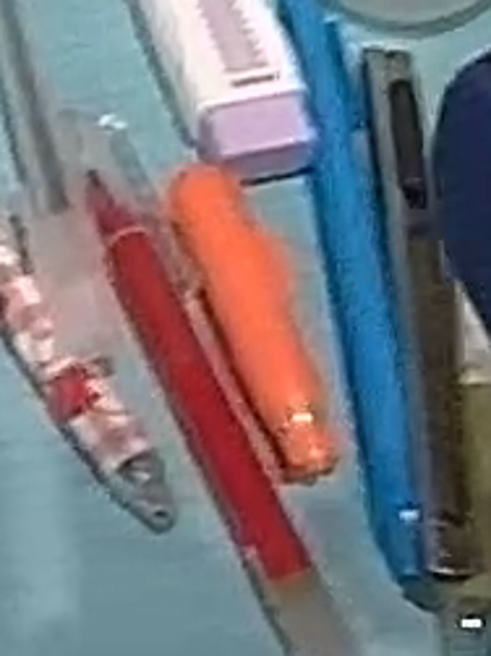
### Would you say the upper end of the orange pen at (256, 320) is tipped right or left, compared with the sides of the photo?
Left.

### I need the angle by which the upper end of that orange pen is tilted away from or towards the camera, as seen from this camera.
24° away from the camera.

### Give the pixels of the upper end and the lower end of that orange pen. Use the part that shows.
(193, 160) and (317, 480)

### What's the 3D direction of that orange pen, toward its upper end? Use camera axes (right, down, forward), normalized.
[-0.34, -0.85, 0.40]

